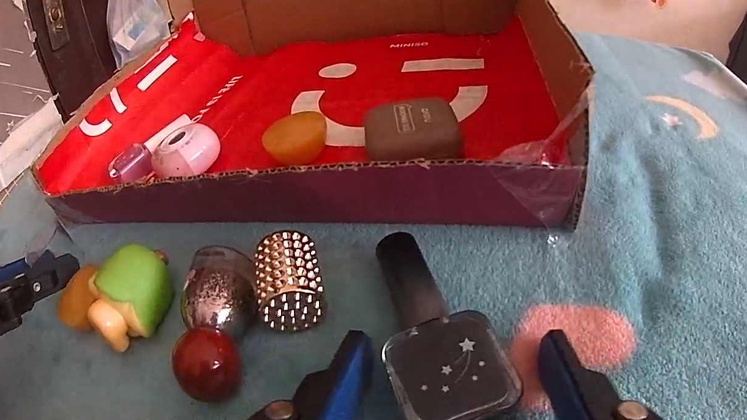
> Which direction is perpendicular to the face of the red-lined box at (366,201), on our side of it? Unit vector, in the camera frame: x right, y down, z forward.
[-0.13, 0.89, -0.44]
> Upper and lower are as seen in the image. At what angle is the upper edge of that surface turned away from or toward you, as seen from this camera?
Toward me by 63°
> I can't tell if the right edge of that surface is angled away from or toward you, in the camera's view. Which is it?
Toward me
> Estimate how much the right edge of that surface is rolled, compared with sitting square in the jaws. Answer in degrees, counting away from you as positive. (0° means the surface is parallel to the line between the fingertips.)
-2
